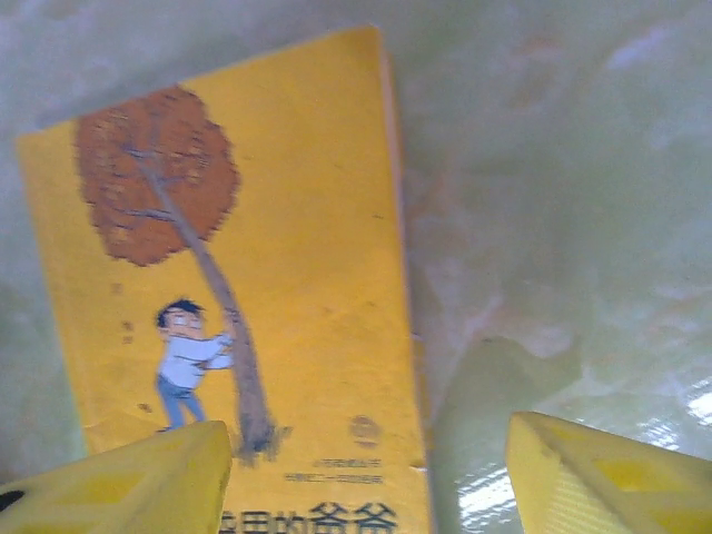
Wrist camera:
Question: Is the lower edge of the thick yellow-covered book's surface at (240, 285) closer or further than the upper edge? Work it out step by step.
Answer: Normal (right, down, forward): (-0.33, 0.16, -0.93)
Result: Further

